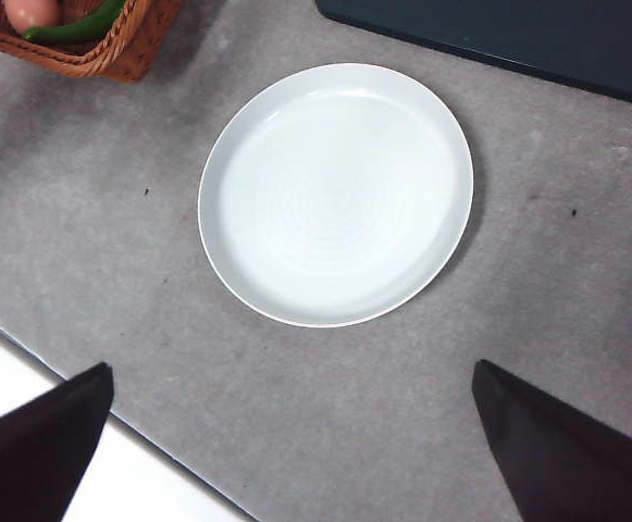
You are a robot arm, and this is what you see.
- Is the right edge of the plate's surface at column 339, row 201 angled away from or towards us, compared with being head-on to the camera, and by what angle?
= Towards by 13°.
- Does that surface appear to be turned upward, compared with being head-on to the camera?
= Yes.
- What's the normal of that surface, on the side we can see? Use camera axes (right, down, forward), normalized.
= x=-0.25, y=-0.24, z=-0.94
